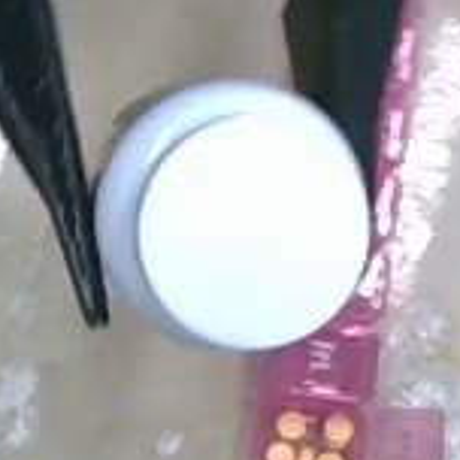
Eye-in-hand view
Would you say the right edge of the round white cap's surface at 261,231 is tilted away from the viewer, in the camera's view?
yes

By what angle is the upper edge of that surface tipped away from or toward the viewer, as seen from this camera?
toward by 4°

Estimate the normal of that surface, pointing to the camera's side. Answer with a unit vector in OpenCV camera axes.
[0.12, 0.06, -0.99]

